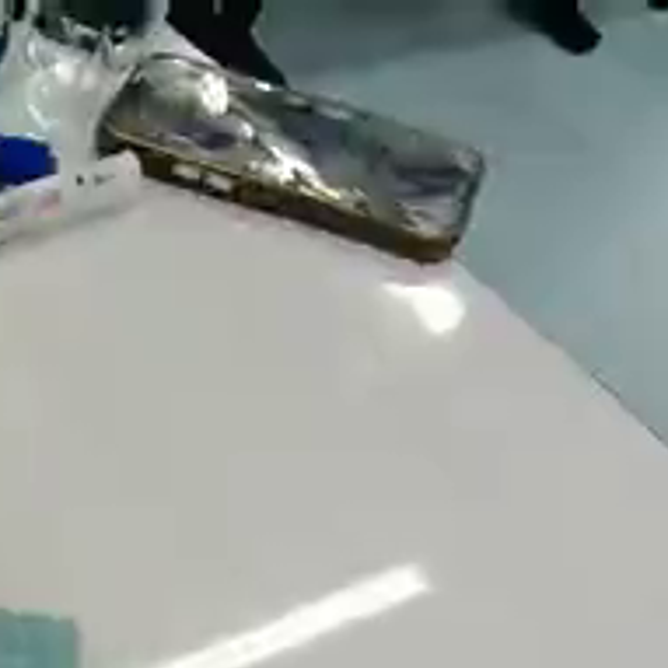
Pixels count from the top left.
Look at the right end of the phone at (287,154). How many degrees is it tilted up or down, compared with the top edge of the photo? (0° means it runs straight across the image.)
Down by 18 deg

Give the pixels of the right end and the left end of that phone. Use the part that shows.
(473,217) and (108,98)

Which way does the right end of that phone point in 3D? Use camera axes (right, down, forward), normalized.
[0.91, 0.42, 0.07]

